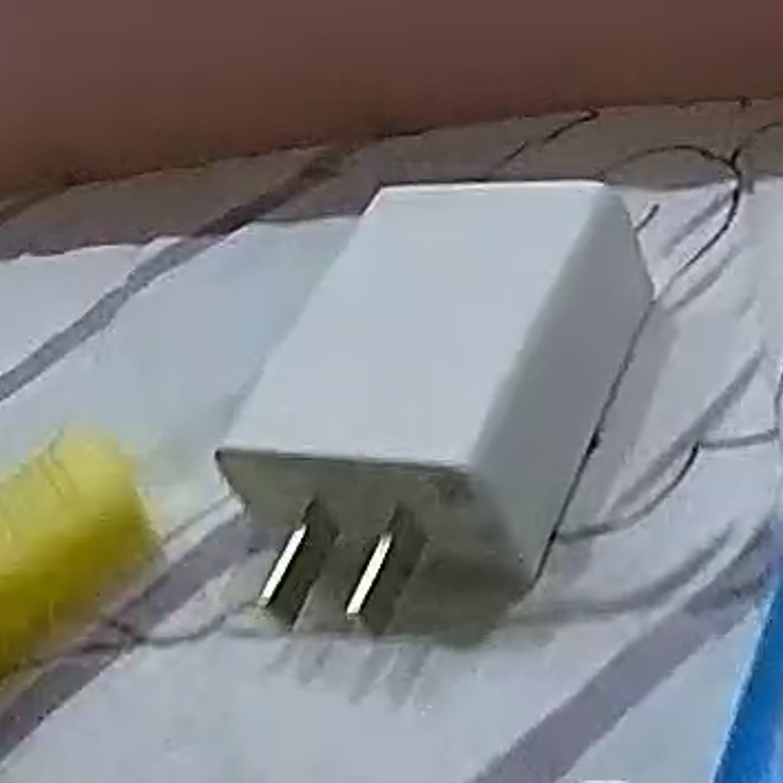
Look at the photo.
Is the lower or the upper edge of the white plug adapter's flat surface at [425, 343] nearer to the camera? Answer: Lower.
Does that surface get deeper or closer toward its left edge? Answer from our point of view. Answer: Deeper.
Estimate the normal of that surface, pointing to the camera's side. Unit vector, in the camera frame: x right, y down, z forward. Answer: (-0.36, -0.69, -0.63)
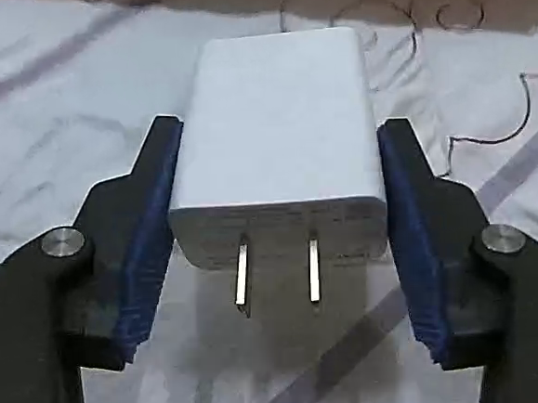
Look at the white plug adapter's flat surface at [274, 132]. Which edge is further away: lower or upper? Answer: Upper.
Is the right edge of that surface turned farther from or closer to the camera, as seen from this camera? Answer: Closer.
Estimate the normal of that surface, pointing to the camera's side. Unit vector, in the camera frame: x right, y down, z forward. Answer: (-0.13, -0.59, -0.80)
